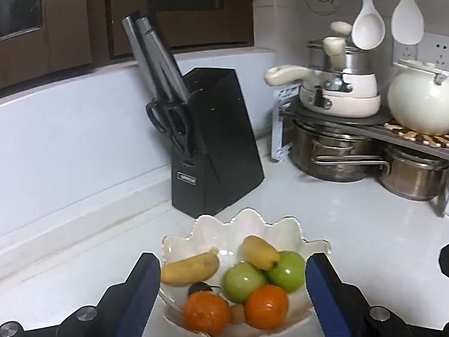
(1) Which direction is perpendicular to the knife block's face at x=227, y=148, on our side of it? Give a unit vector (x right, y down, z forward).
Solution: (0.73, 0.29, -0.62)
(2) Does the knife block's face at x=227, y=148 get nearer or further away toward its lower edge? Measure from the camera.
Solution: Further away
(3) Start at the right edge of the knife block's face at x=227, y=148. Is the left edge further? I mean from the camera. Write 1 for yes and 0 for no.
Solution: 0
